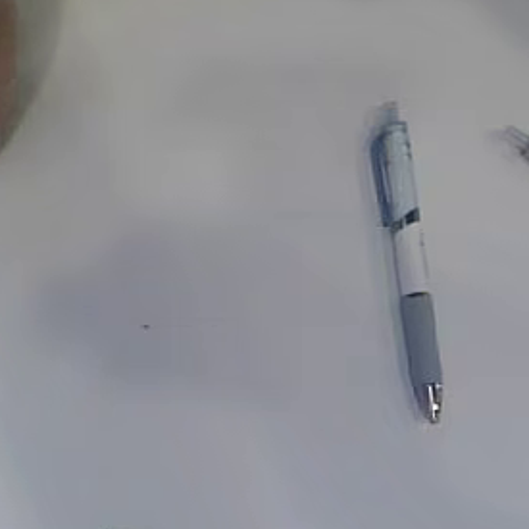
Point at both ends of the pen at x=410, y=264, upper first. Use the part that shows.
x=386, y=105 and x=434, y=422
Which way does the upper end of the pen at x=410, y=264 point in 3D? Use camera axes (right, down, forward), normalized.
x=-0.11, y=-0.93, z=0.35
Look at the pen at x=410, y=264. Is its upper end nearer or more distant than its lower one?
More distant.
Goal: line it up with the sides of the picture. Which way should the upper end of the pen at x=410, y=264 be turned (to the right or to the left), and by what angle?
Turn it right by 9°.
